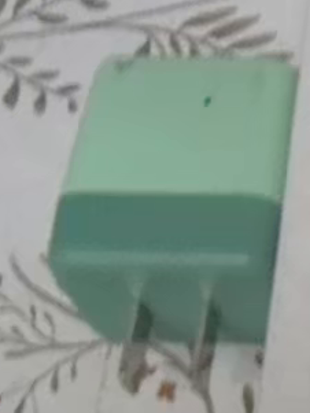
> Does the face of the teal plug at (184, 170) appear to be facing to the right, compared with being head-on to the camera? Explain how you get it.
Normal (right, down, forward): (-0.31, -0.61, -0.73)
Result: No
